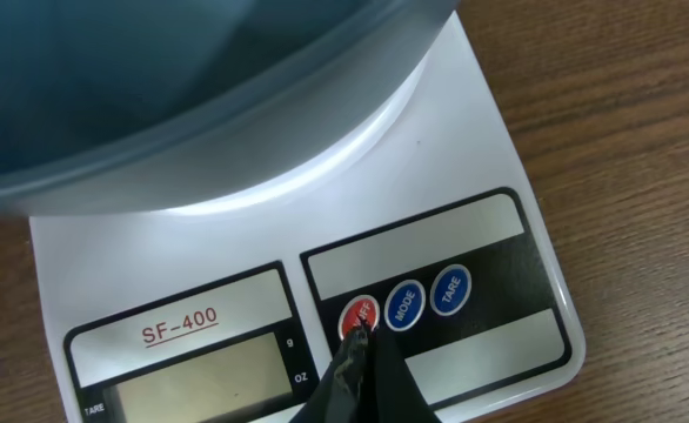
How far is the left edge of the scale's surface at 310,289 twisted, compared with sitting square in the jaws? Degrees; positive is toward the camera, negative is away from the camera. 0
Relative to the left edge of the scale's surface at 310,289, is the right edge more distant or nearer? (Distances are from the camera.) Nearer.
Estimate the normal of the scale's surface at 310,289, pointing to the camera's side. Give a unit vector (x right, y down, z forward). (-0.09, -0.12, -0.99)
